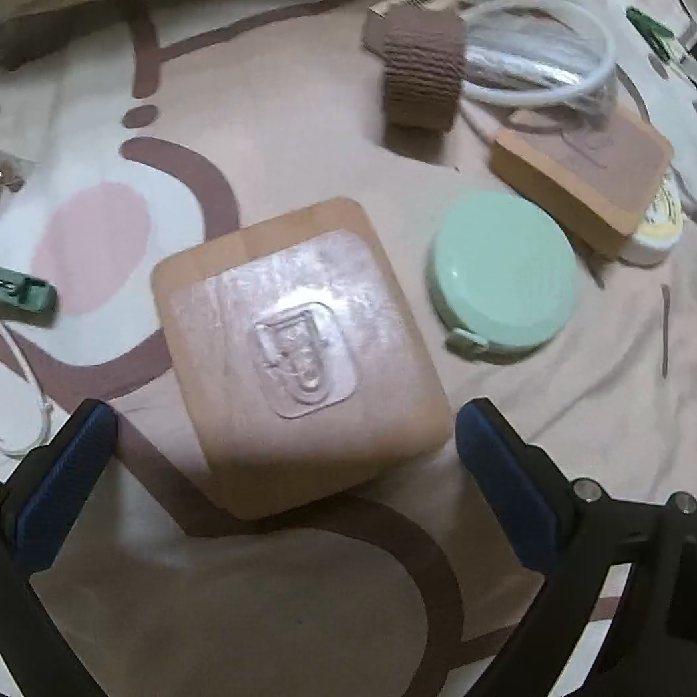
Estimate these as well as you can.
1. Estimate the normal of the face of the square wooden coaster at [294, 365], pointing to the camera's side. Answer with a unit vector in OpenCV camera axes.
(0.11, -0.10, -0.99)
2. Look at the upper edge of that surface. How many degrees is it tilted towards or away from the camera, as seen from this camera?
3 degrees away from the camera
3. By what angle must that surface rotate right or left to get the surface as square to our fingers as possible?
Turn it 4 degrees right
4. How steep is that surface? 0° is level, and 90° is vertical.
4 degrees
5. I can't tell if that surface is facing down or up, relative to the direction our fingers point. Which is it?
Up
